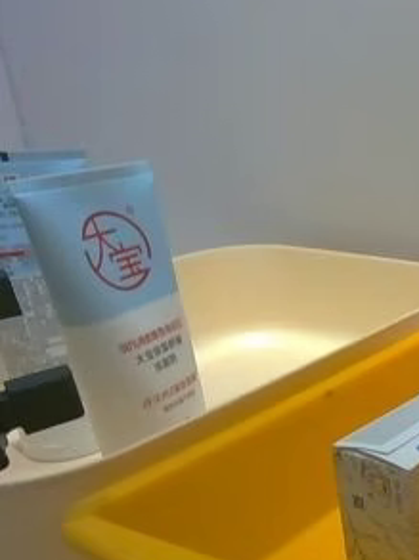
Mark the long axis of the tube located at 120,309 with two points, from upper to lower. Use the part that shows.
85,167 and 154,442

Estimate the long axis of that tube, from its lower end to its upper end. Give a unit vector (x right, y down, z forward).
(-0.17, -0.98, -0.04)

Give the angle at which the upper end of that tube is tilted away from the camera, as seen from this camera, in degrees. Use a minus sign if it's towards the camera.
-4

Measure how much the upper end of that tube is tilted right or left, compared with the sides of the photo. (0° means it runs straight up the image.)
14 degrees left.

